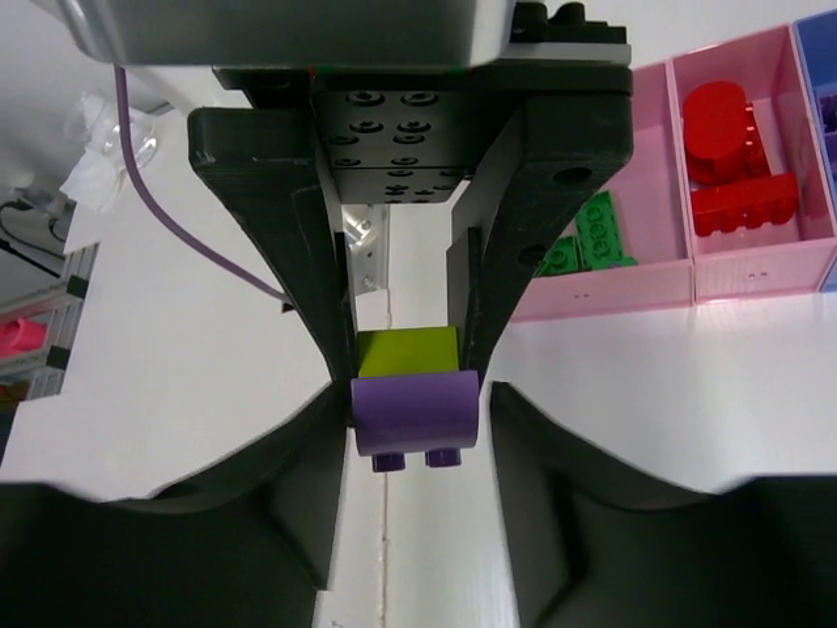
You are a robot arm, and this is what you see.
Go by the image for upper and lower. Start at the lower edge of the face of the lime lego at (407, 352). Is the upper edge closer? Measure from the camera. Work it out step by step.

Normal (right, down, forward): [0.01, -0.38, -0.92]
Result: No.

